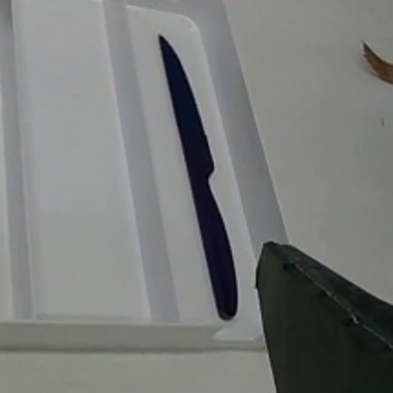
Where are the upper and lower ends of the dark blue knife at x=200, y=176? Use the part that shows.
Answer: x=168, y=35 and x=232, y=318
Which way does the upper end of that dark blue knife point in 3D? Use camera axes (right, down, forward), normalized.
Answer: x=-0.19, y=-0.87, z=0.45
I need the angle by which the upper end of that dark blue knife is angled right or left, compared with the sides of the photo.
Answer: 13 degrees left
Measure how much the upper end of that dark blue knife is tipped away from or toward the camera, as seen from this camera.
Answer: 29 degrees away
